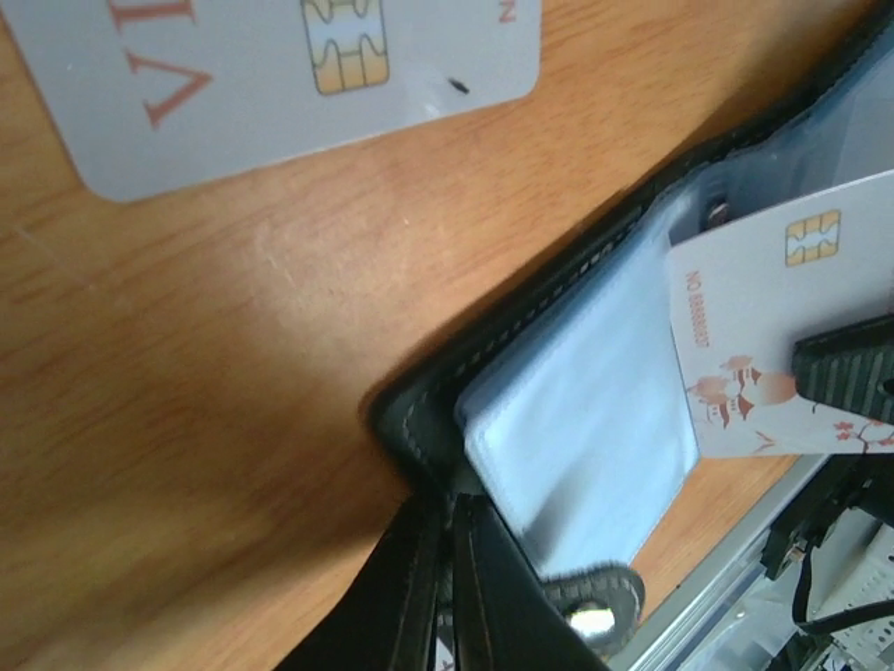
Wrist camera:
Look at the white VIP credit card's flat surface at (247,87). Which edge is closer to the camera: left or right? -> the left edge
